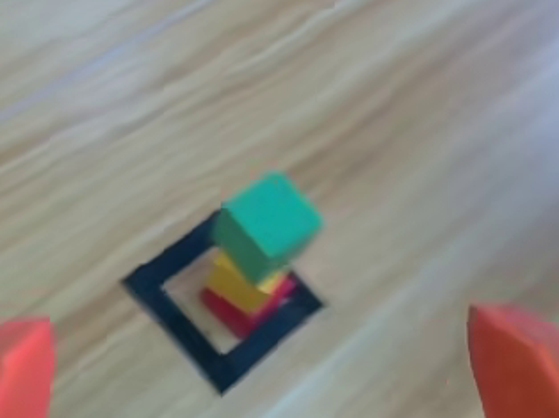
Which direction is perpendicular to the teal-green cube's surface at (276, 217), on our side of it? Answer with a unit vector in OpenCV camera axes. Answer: (0.24, -0.48, -0.85)
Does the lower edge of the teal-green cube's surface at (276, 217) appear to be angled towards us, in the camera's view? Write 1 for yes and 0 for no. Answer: 1
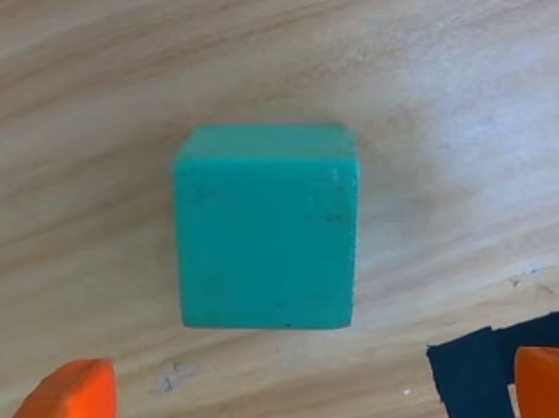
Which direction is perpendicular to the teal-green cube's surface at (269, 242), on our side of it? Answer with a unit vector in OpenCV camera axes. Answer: (-0.04, 0.27, -0.96)
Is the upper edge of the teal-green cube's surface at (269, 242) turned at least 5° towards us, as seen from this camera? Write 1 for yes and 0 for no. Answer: 1
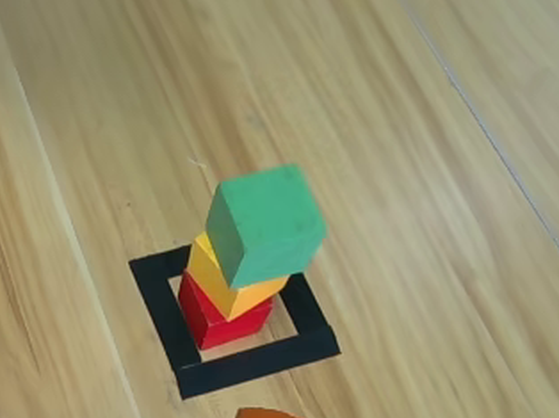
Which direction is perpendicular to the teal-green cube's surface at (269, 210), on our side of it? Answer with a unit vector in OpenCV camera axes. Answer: (0.20, -0.52, -0.83)
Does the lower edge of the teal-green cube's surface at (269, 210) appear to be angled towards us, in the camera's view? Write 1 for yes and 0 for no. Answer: 1
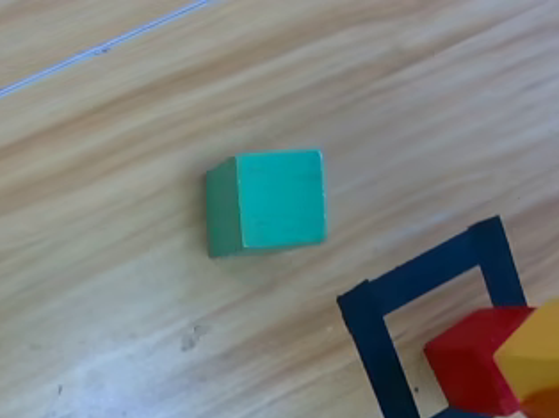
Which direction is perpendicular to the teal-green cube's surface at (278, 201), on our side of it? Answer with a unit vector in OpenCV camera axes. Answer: (0.42, -0.15, -0.89)
